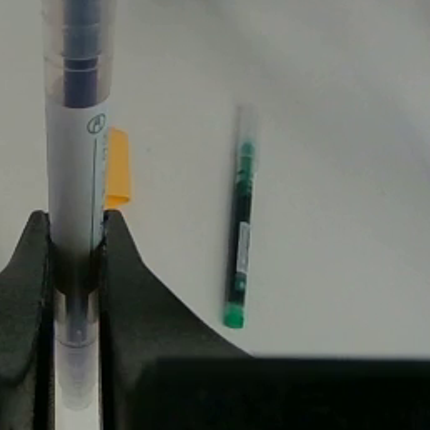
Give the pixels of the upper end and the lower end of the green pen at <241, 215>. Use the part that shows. <249, 105> and <233, 328>
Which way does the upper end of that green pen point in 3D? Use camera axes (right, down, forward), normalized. x=0.09, y=-0.87, z=0.48
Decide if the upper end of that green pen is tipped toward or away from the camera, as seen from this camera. away from the camera
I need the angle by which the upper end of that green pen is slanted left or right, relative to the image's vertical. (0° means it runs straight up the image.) 4 deg right
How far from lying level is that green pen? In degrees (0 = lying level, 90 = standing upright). 2 deg
